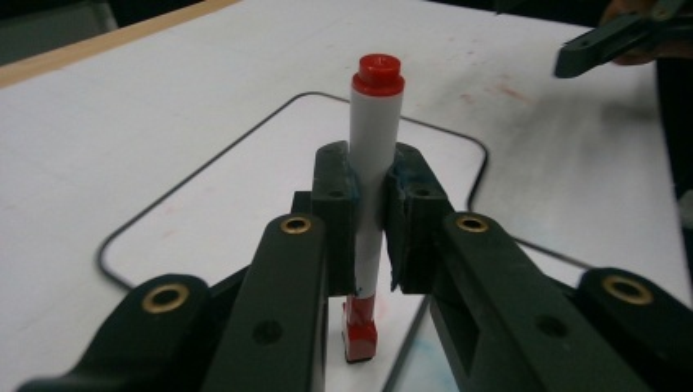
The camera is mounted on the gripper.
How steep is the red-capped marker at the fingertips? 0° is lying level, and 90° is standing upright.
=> 74°
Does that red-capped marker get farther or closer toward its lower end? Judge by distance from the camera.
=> farther
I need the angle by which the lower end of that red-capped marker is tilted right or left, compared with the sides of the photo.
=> 4° left
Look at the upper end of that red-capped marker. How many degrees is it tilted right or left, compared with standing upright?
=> 2° left
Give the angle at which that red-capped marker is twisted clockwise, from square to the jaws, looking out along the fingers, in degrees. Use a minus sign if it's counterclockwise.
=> 2
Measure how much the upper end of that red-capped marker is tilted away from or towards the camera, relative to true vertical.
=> 16° away
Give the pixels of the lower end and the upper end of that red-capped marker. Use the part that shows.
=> 357,362 and 380,54
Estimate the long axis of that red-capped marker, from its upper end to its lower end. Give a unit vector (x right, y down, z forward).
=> x=-0.03, y=0.88, z=0.47
